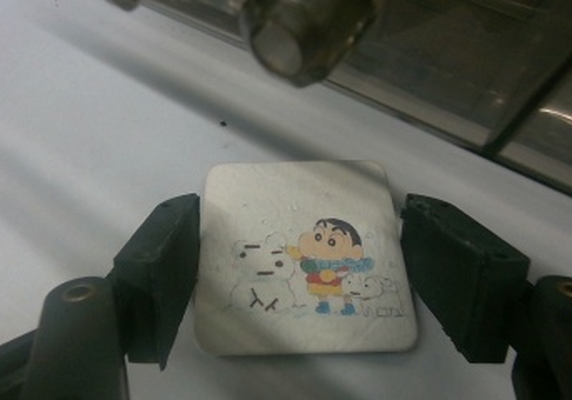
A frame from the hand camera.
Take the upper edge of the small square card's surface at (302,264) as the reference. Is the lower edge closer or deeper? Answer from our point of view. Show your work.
Normal (right, down, forward): x=0.02, y=-0.47, z=-0.89
Result: closer
